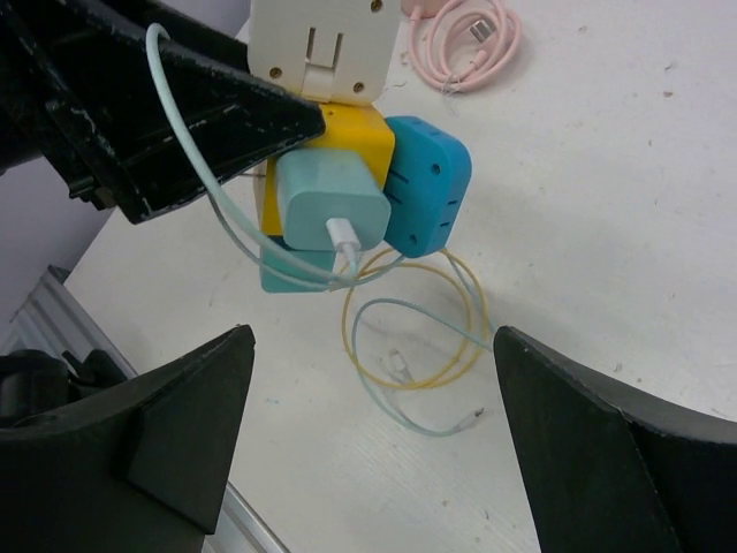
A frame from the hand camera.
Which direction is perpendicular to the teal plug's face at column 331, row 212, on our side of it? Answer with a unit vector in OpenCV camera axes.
(0.25, 0.50, -0.83)
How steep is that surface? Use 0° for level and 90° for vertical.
65 degrees
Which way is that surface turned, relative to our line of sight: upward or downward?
Down
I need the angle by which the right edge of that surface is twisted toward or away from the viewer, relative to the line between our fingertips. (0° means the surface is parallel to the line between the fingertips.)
16 degrees away
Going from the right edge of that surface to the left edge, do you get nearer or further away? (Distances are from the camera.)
Nearer
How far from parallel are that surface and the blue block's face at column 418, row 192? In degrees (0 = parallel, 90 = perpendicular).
59 degrees
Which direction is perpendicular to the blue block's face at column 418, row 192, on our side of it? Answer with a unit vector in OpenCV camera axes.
(-0.69, 0.25, -0.68)
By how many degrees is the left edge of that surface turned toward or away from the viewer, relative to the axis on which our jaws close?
42 degrees away
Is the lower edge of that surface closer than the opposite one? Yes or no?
No
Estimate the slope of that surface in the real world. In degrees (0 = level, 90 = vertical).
39 degrees
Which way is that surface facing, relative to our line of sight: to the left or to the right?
Left
